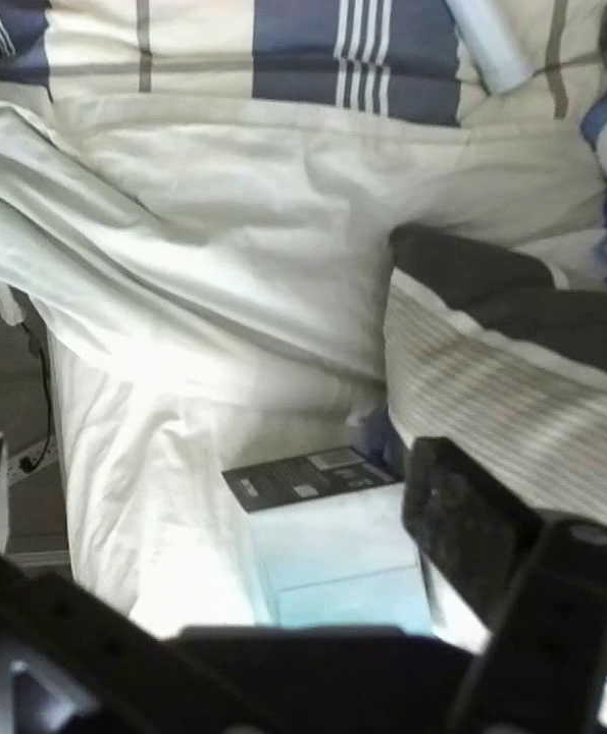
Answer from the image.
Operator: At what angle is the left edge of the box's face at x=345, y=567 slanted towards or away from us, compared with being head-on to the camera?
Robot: 18 degrees towards us.
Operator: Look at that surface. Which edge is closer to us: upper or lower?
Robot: The upper edge.
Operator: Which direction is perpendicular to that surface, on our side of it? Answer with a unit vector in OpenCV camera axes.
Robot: x=0.24, y=0.28, z=-0.93
